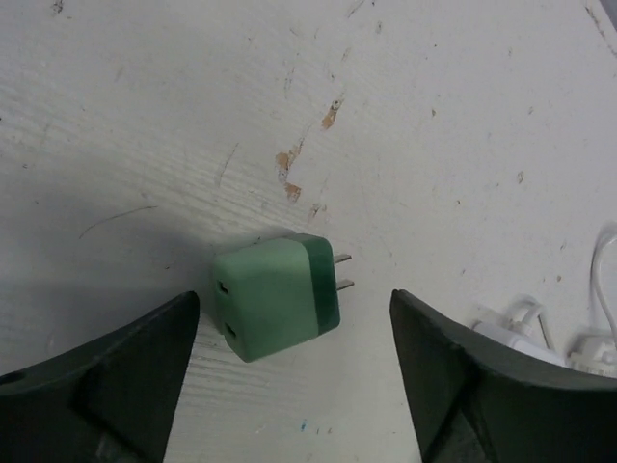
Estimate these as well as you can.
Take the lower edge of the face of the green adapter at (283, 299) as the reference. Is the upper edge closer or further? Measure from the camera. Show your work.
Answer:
Normal (right, down, forward): (0.48, 0.10, -0.87)
Result: closer
